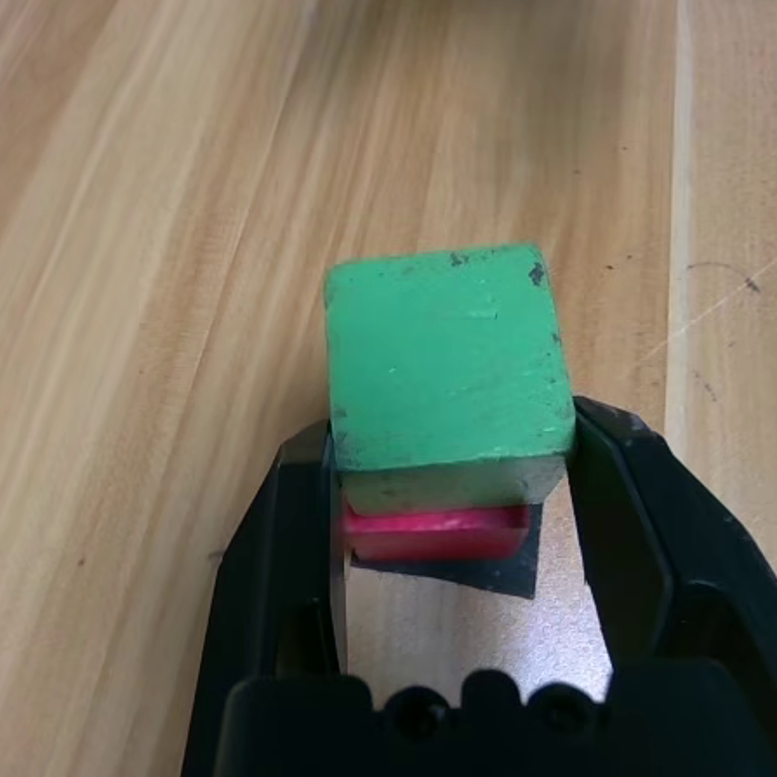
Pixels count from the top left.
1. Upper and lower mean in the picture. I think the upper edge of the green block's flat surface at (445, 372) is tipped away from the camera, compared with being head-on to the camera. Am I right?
yes
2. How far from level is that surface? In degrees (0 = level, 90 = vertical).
4 degrees
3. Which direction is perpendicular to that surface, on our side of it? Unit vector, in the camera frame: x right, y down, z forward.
[-0.05, -0.39, -0.92]
